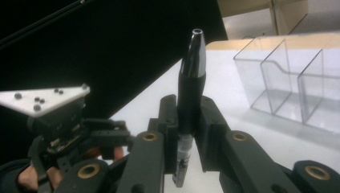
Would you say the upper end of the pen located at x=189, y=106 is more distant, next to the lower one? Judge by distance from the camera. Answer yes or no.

No.

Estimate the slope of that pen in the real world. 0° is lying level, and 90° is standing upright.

62 degrees.

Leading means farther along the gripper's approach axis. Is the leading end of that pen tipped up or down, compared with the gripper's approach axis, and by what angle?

73 degrees down.

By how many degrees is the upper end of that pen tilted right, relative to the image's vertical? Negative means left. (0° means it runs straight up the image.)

6

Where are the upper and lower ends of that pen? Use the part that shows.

x=197, y=29 and x=179, y=187

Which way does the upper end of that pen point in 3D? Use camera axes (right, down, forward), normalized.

(0.03, -0.82, -0.58)

